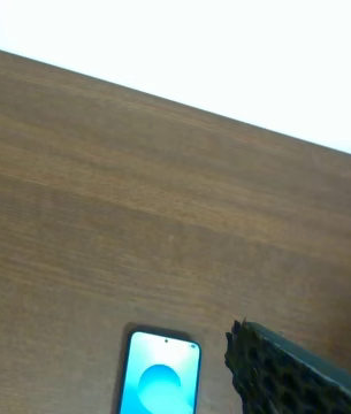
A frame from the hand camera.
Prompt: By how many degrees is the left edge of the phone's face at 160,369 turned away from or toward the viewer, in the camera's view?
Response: 20° toward.

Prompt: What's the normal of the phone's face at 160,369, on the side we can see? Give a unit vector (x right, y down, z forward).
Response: x=0.38, y=-0.24, z=-0.89

